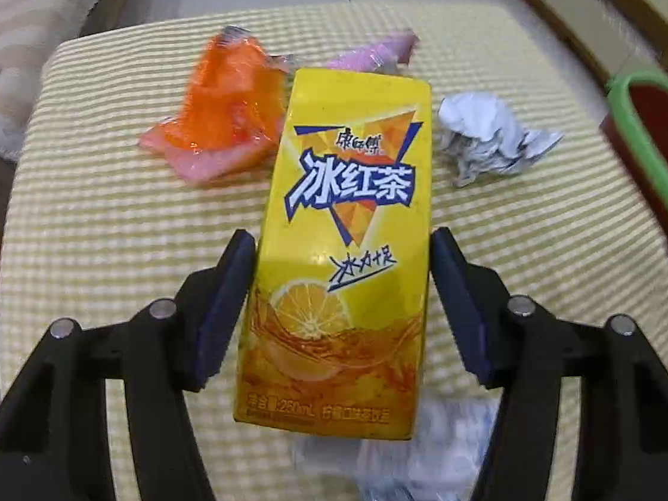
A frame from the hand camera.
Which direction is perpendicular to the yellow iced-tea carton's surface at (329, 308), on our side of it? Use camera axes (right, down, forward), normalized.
(0.01, -0.25, -0.97)

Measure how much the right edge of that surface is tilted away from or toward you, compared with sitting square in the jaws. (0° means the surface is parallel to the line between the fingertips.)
1 degree away.

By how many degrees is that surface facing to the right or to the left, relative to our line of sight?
0 degrees.

